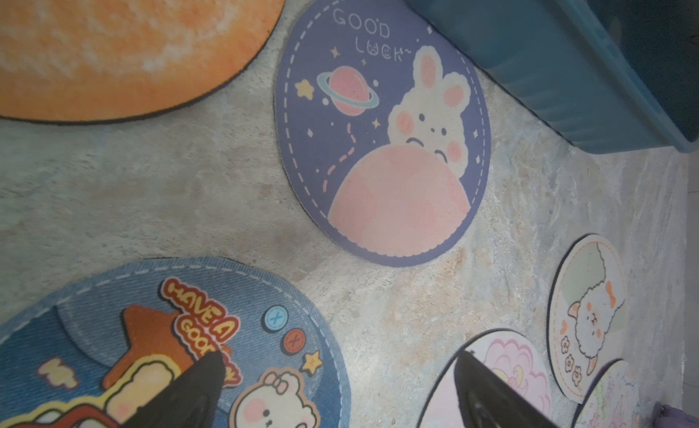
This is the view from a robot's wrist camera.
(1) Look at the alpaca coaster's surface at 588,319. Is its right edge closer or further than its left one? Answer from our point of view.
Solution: further
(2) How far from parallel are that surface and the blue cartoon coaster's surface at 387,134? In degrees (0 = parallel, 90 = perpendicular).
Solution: 0 degrees
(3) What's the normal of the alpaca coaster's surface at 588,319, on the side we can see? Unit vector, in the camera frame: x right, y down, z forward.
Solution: x=0.43, y=0.01, z=-0.90
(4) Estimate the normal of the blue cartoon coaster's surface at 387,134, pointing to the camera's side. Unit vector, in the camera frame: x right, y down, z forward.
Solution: x=0.43, y=0.01, z=-0.90
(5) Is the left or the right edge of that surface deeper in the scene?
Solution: the right edge
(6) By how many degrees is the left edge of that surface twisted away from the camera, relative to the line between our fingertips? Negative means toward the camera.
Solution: -24
